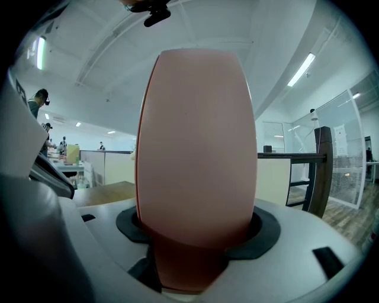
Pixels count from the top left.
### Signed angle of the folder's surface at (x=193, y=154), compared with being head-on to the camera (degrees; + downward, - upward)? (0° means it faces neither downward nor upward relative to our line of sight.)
-2

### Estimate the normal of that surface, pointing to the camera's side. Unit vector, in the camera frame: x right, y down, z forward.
[-0.04, -0.07, -1.00]

